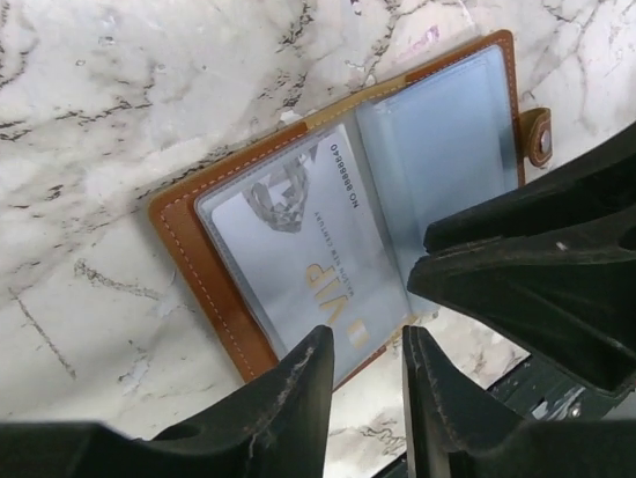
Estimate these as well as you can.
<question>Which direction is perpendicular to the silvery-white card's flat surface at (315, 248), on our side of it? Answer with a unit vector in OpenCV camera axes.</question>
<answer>x=0.56, y=0.18, z=-0.81</answer>
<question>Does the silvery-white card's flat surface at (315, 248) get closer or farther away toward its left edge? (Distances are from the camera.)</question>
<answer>closer</answer>
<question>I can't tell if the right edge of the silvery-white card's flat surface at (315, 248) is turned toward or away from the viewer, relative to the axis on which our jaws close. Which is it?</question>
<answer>away from the viewer</answer>
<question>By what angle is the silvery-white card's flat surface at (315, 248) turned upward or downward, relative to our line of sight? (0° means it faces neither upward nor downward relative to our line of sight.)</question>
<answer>downward by 14 degrees</answer>
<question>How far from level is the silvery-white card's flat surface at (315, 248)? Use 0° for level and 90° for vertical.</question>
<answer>4 degrees</answer>
